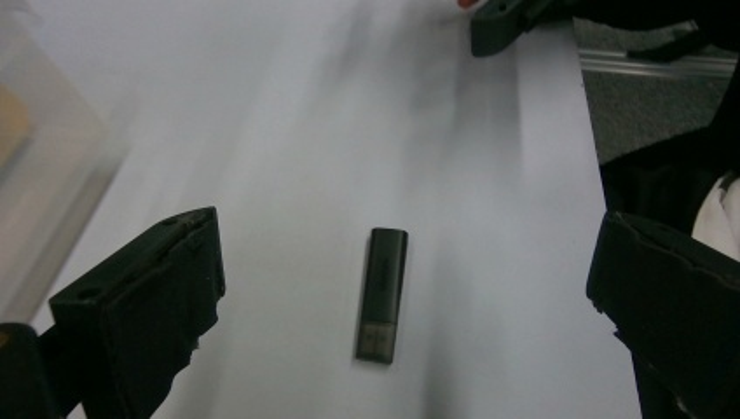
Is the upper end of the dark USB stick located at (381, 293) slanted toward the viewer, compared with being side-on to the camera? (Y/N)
N
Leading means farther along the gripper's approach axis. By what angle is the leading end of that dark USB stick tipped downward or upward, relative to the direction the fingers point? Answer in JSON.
{"direction": "up", "degrees": 45}
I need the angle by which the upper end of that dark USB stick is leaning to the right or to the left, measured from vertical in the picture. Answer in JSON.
{"direction": "right", "degrees": 6}
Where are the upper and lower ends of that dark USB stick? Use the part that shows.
(388, 228) and (374, 362)
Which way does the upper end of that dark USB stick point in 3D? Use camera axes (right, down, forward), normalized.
x=0.12, y=-0.88, z=0.46
